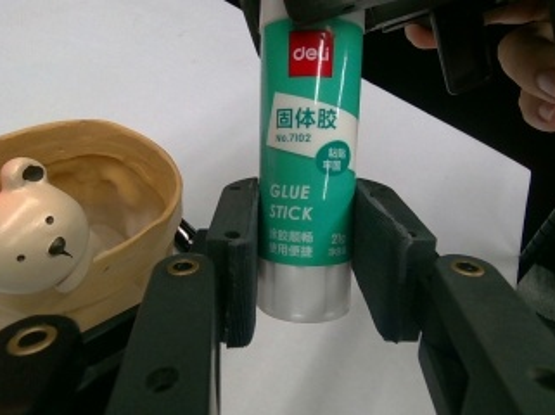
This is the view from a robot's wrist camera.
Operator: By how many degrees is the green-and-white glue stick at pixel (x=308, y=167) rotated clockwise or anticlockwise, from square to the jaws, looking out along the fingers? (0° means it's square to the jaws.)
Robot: 1° clockwise.
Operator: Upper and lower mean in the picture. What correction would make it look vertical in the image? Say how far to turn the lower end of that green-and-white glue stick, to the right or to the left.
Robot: Turn it 2° to the right.
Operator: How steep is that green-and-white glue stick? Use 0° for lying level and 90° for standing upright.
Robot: 49°.
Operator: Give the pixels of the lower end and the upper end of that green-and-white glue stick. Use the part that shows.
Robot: (x=303, y=320) and (x=313, y=1)
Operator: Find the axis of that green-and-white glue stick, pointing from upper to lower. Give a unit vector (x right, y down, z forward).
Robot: x=-0.02, y=0.99, z=0.14
